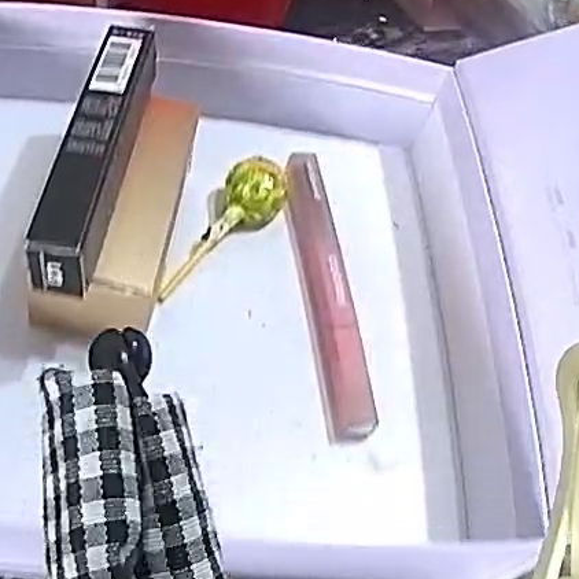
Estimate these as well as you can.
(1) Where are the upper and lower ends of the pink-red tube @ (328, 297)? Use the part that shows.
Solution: (294, 153) and (357, 442)
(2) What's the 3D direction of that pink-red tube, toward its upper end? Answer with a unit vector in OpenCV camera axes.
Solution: (-0.16, -0.85, 0.51)
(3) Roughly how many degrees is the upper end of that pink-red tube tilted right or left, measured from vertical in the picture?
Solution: 12° left
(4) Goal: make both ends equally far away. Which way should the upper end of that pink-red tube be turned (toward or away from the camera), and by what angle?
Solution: Turn it 31° toward the camera
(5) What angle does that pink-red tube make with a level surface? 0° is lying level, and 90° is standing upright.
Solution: 0°
